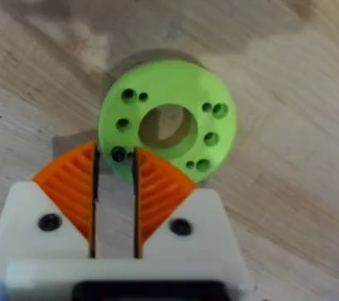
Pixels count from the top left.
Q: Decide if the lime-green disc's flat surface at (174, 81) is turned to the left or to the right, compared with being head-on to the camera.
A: to the right
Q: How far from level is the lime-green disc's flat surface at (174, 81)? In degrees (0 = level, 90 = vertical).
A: 1°
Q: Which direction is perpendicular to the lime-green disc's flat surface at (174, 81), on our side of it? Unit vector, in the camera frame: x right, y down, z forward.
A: (0.20, 0.33, -0.92)
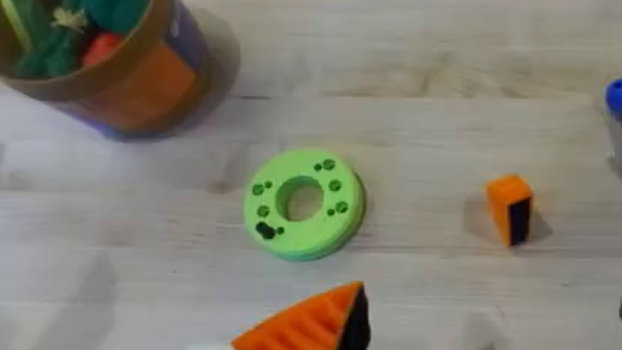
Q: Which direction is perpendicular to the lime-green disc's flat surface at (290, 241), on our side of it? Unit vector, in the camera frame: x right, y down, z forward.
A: (-0.34, -0.39, -0.86)
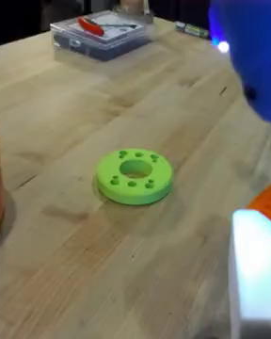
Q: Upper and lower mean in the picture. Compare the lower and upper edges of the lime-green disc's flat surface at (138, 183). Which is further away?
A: the upper edge
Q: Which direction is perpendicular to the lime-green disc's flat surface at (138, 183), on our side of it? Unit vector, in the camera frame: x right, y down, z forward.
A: (0.03, -0.78, -0.63)
